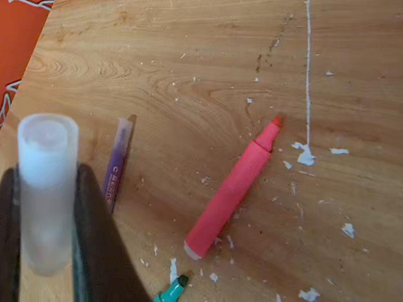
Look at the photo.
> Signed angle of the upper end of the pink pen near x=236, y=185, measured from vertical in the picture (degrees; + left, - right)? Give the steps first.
Ends: upper x=281, y=117; lower x=190, y=256
Result: -34
